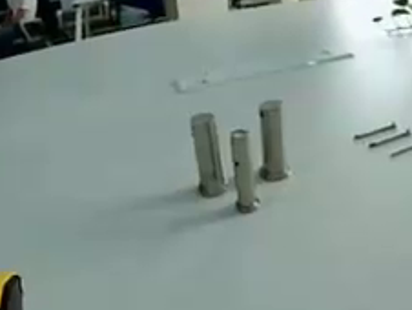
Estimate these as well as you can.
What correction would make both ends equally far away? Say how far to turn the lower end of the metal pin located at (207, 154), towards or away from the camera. Turn it 28 degrees towards the camera.
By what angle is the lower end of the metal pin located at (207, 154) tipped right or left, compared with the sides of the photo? 9 degrees right.
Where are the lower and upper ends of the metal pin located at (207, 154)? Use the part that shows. (214, 196) and (201, 113)
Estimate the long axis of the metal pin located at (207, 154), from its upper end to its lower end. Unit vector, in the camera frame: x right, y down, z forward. [0.14, 0.87, 0.47]
